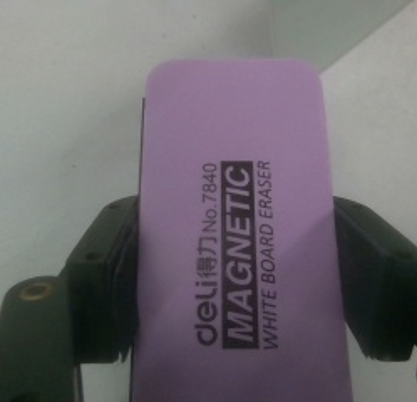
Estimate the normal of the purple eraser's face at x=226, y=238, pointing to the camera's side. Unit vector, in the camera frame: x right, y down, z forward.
[0.10, -0.19, -0.98]
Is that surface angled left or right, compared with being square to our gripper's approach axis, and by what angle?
right by 5 deg
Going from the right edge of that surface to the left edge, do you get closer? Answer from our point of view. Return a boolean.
true
